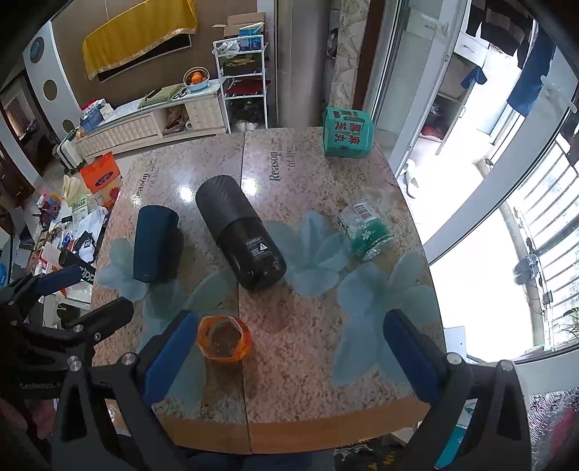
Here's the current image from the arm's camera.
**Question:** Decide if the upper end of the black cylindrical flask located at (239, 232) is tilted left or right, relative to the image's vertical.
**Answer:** Left

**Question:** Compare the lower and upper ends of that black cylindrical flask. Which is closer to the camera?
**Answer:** The lower end

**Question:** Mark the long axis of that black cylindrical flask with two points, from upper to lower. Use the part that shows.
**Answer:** (209, 178) and (271, 285)

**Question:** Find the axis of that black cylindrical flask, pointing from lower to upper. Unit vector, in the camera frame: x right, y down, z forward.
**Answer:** x=-0.53, y=-0.78, z=0.34

